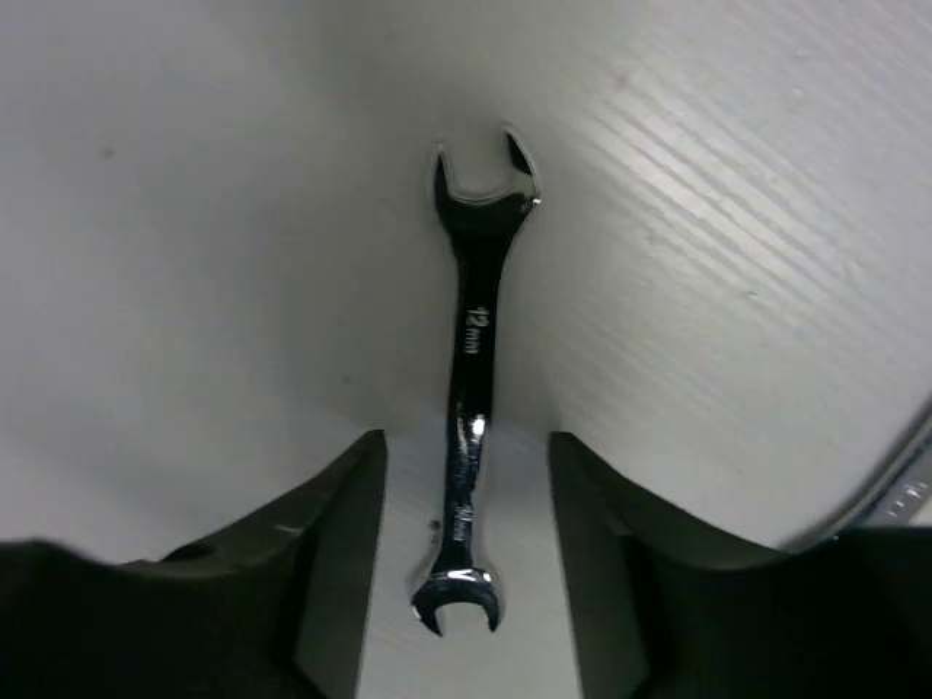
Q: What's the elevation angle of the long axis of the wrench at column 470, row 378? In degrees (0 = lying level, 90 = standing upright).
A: 0°
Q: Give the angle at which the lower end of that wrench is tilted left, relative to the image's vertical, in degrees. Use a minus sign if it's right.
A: 5
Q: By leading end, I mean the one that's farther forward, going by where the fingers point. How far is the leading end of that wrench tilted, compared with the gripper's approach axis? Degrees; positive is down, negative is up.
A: -67
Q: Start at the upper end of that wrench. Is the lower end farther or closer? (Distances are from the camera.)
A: farther
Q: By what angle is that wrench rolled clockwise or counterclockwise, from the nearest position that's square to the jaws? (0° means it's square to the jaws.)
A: clockwise by 5°
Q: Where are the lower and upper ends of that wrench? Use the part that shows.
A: column 448, row 636 and column 490, row 128
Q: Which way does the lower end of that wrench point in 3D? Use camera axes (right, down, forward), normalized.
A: [-0.07, 0.91, 0.42]
